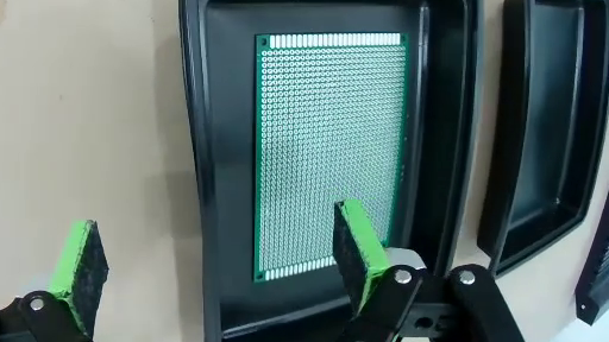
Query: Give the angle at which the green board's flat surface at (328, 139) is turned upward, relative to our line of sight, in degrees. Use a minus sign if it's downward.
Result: -18
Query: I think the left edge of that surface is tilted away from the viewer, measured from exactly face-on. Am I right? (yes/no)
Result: No.
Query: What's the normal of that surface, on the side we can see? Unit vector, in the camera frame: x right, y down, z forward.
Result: [0.45, 0.33, -0.83]
